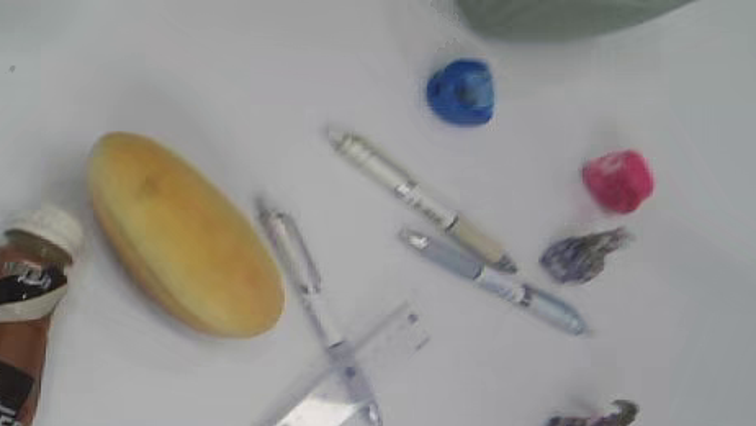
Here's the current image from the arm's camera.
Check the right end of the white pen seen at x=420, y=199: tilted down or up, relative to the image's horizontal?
down
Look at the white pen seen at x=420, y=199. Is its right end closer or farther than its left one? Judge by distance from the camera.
farther
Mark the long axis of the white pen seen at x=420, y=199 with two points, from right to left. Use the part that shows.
x=515, y=270 and x=327, y=128
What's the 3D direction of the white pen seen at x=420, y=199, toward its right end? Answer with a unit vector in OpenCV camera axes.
(0.78, 0.57, 0.26)
